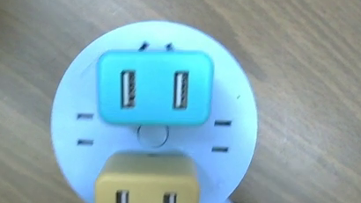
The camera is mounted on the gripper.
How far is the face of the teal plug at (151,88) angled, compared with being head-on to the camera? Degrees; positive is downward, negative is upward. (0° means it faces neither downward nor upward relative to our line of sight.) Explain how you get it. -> Normal (right, down, forward): x=0.05, y=0.05, z=-1.00
Result: 1
